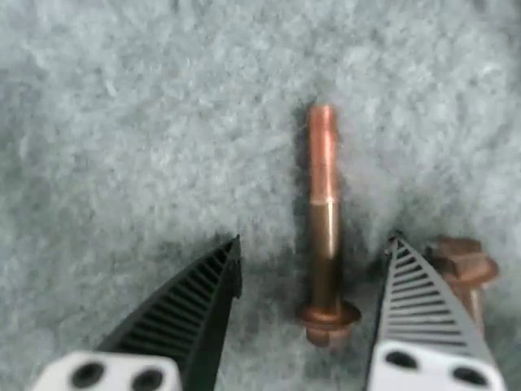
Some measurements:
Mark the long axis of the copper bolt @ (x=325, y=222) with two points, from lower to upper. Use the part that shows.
(x=329, y=346) and (x=323, y=105)
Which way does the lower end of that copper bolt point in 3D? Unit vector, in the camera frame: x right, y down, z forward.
x=0.05, y=0.99, z=0.13
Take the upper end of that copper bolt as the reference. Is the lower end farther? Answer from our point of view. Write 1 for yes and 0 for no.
1
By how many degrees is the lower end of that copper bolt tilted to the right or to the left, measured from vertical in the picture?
To the right by 1°
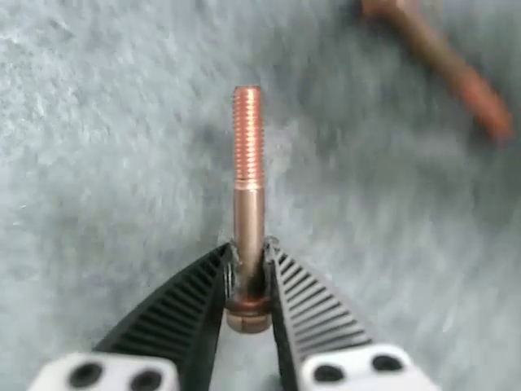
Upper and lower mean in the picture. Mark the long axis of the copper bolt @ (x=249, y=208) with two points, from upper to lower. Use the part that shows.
(x=248, y=86) and (x=250, y=332)
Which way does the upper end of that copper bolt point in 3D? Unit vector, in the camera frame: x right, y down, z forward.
x=0.00, y=-1.00, z=-0.03
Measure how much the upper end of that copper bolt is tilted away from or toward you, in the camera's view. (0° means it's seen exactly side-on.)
Toward me by 4°
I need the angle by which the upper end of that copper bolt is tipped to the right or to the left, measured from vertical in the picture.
0°
